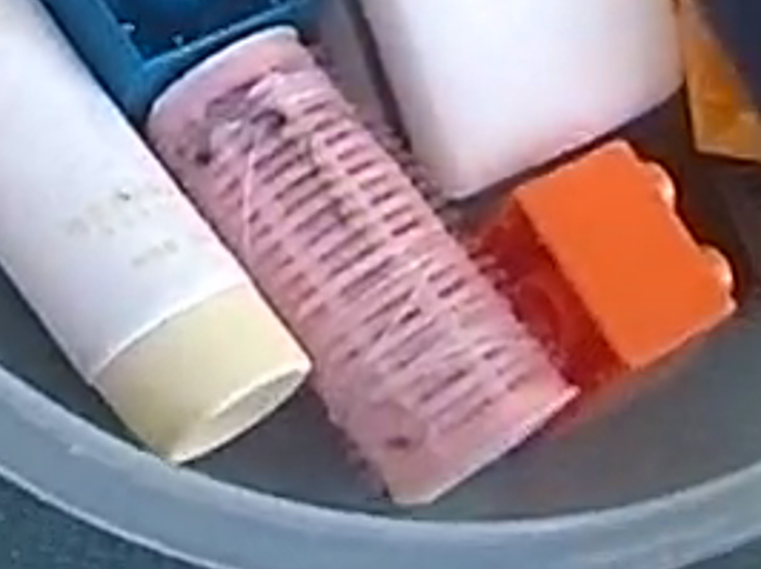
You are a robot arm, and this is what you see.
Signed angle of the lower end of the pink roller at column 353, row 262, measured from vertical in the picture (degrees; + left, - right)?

-36

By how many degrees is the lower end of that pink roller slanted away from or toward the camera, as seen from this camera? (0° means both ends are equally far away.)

10 degrees toward

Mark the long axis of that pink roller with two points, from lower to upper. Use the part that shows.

column 498, row 459 and column 209, row 59

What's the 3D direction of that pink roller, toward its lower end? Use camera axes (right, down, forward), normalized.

[0.56, 0.81, -0.14]

